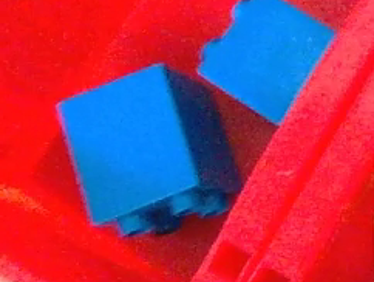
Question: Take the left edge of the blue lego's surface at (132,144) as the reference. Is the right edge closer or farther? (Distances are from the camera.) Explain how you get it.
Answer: Normal (right, down, forward): (-0.45, -0.16, -0.88)
Result: closer

